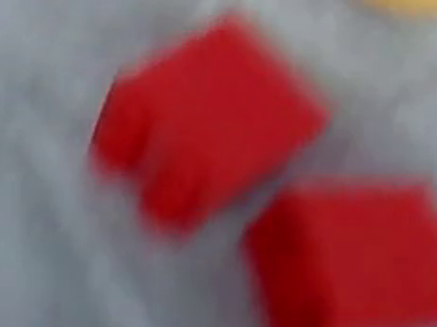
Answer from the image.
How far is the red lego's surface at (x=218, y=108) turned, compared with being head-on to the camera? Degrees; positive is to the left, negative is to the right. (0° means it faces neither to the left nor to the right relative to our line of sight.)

-21

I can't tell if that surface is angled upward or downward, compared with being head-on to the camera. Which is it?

up

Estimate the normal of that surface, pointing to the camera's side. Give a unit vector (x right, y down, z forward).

[0.32, -0.43, -0.85]

